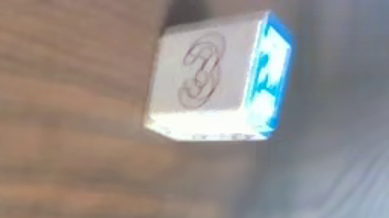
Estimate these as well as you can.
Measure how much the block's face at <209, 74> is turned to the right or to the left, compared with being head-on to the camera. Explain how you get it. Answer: Normal (right, down, forward): x=-0.40, y=-0.25, z=-0.88
Result: 24 deg left
